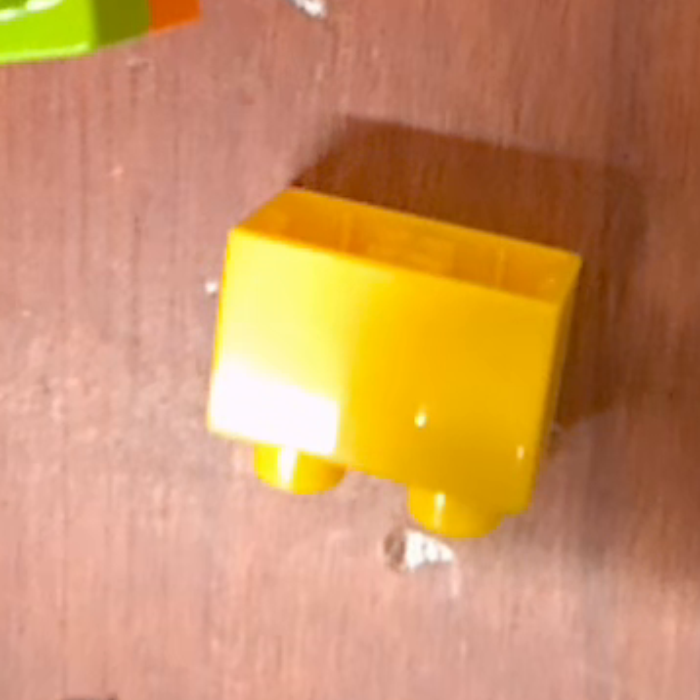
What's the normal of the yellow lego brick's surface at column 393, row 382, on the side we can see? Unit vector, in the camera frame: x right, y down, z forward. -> [-0.28, 0.20, -0.94]
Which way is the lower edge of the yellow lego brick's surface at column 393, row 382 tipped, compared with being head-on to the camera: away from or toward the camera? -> away
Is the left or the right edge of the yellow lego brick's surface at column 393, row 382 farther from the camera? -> left
